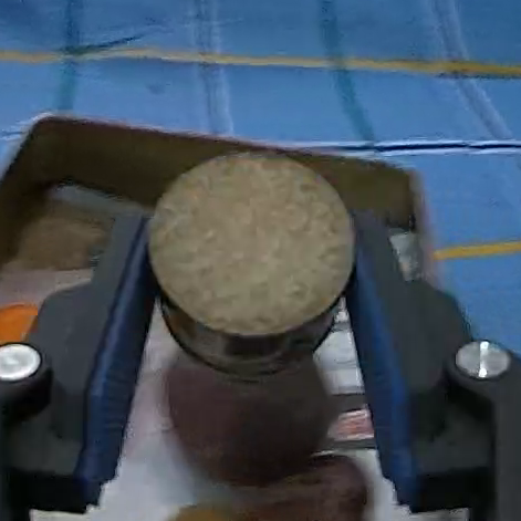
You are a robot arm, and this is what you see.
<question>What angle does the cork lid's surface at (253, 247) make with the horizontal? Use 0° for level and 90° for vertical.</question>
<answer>22°</answer>
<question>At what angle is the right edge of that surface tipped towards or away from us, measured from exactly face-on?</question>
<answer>away from us by 1°</answer>
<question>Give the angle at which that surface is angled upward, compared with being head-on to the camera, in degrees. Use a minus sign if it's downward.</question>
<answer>25</answer>
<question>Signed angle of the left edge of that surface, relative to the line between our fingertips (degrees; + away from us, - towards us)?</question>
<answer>0</answer>
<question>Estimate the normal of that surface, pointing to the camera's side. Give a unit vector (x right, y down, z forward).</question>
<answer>(0.02, -0.41, -0.91)</answer>
